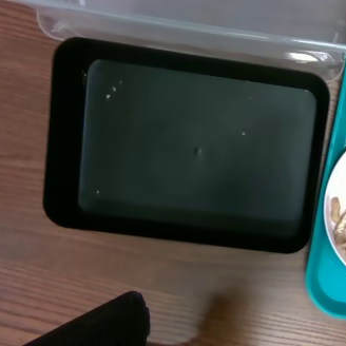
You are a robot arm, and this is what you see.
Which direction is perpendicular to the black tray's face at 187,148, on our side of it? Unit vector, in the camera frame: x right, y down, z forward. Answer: x=-0.32, y=0.06, z=-0.94
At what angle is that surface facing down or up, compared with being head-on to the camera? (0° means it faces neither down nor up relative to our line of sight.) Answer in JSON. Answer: {"direction": "none", "degrees": 0}
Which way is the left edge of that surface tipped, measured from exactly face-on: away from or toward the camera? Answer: away
